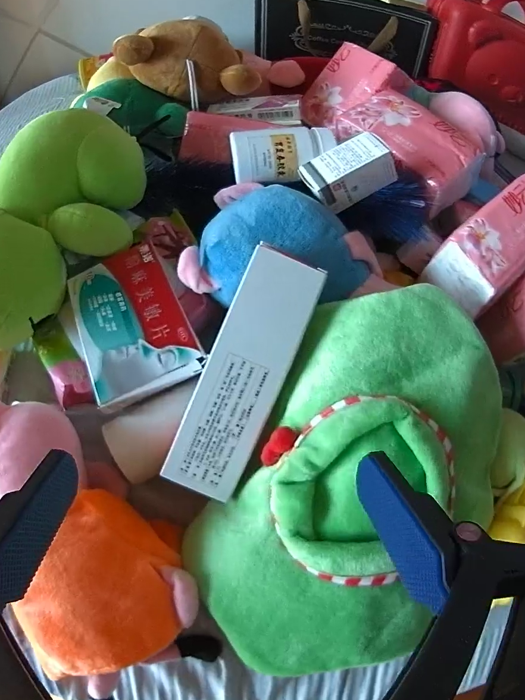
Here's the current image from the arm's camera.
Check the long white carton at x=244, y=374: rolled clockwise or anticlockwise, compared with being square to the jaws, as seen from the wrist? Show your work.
Ends: upper x=294, y=254; lower x=191, y=492
Axis, lower to upper (right, down, forward): x=0.39, y=-0.92, z=-0.07
Fingers: x=-0.12, y=-0.26, z=0.96
Result: Clockwise
